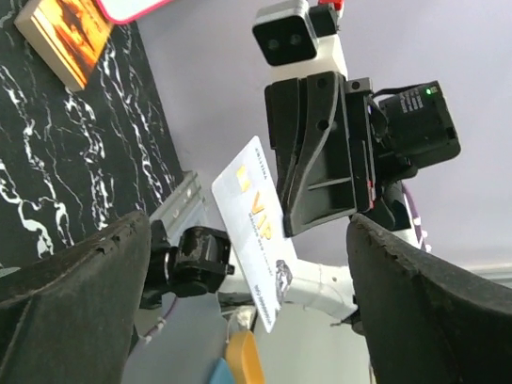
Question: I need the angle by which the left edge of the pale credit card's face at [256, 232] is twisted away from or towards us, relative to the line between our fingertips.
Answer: Towards by 61°.

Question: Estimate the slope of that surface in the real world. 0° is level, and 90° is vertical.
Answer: 13°.

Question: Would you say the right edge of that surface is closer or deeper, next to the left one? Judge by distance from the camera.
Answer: Deeper.

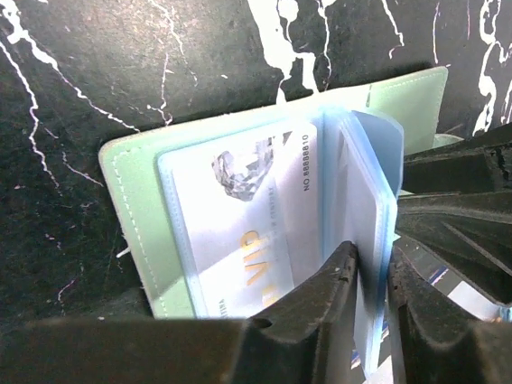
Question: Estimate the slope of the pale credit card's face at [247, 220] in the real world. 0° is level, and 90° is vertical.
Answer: 2°.

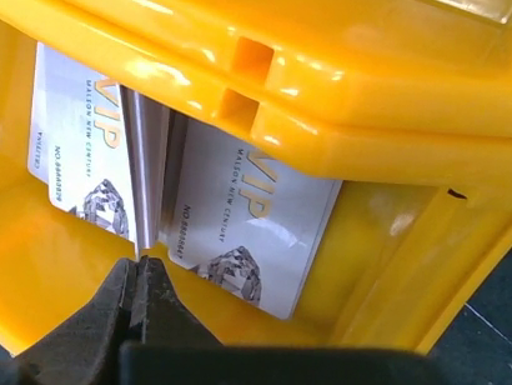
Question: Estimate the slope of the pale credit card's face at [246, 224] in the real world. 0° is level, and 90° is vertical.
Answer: 3°.

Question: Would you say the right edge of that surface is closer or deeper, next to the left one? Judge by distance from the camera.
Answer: Closer.

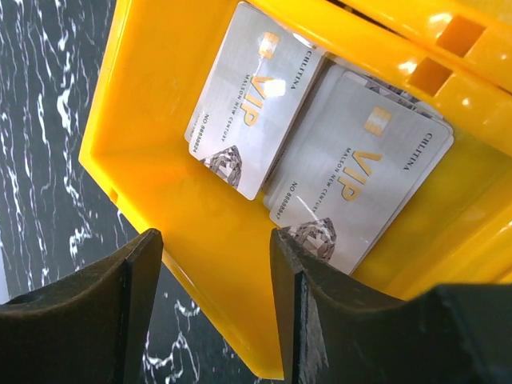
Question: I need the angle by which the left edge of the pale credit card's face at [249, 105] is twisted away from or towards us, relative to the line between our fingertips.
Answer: Away by 34°.

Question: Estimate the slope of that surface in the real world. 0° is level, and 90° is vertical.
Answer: 5°.

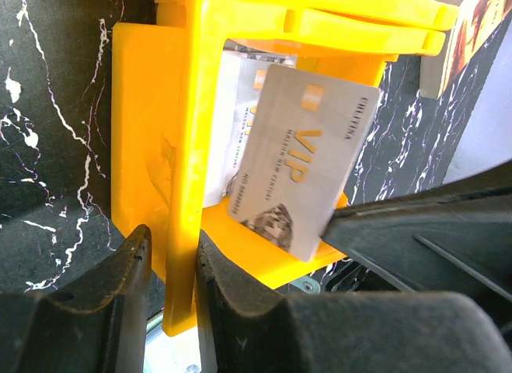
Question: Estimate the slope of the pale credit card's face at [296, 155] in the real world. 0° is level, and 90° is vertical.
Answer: 87°.

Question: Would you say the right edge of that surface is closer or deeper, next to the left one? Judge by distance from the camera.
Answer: Closer.

